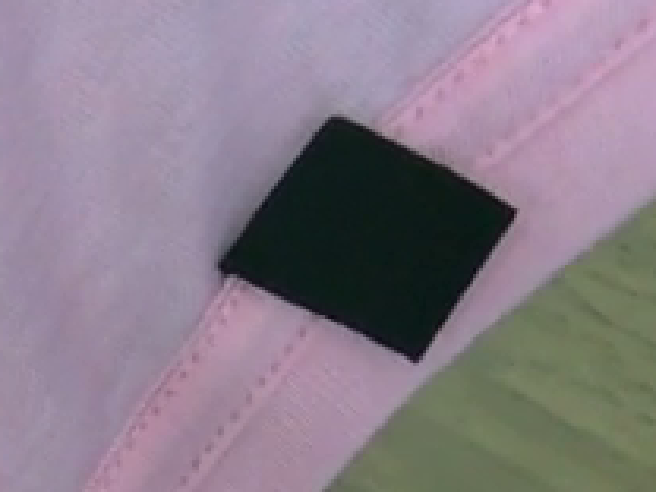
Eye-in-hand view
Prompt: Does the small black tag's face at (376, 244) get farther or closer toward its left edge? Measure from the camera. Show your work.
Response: Normal (right, down, forward): x=0.19, y=0.17, z=-0.97
Result: Closer.

